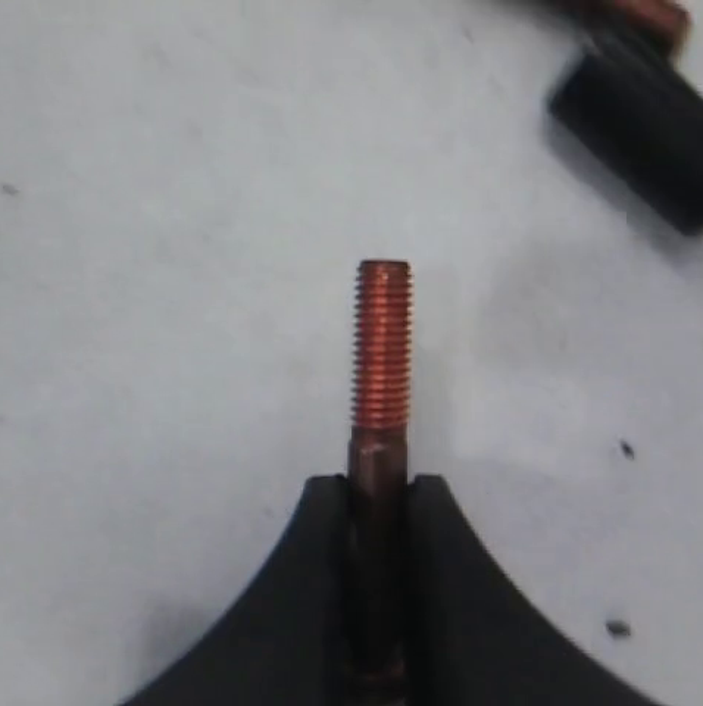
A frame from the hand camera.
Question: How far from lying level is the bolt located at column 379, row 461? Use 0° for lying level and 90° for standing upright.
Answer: 8 degrees

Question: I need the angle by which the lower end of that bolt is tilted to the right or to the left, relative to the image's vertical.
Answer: 2 degrees left

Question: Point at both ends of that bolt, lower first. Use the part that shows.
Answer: column 370, row 688 and column 388, row 261

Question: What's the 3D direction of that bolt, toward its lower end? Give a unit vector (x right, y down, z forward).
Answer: (-0.04, 1.00, -0.02)

